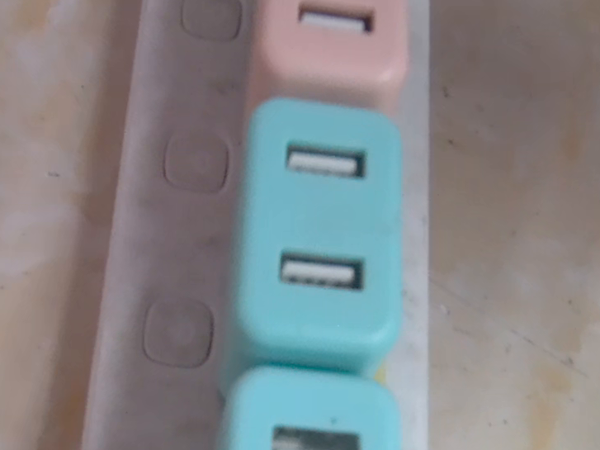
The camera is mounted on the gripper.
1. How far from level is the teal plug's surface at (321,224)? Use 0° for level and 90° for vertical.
10°
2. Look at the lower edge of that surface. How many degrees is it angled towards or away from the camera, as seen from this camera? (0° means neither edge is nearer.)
40° towards the camera
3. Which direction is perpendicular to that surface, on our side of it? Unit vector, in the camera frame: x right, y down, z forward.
x=0.07, y=-0.64, z=-0.77
